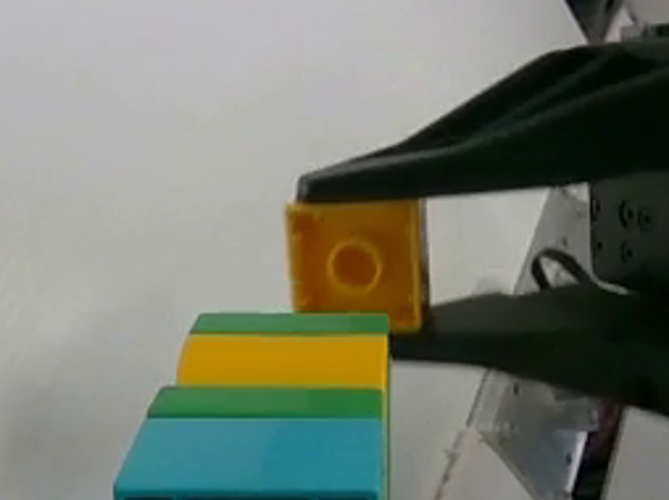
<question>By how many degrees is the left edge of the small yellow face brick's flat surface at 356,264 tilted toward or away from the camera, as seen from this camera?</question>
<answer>7 degrees away</answer>
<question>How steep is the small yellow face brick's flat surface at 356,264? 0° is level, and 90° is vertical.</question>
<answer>64 degrees</answer>
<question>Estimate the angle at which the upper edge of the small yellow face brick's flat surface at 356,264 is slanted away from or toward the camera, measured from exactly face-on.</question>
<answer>11 degrees toward</answer>
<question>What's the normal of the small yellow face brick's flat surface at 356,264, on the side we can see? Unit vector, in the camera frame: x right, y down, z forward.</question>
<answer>[-0.15, 0.18, -0.97]</answer>
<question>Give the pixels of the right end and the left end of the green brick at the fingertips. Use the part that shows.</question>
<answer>383,403 and 148,402</answer>
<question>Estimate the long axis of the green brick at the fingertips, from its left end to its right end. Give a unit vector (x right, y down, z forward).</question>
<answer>[1.00, 0.00, -0.04]</answer>
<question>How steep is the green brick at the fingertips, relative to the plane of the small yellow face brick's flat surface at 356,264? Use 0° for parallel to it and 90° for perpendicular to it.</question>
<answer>6 degrees</answer>
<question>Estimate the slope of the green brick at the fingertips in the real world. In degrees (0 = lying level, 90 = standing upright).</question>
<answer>49 degrees</answer>
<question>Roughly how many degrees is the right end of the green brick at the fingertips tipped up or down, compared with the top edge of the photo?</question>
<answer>0 degrees</answer>
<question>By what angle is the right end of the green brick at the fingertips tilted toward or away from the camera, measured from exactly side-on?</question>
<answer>6 degrees toward</answer>
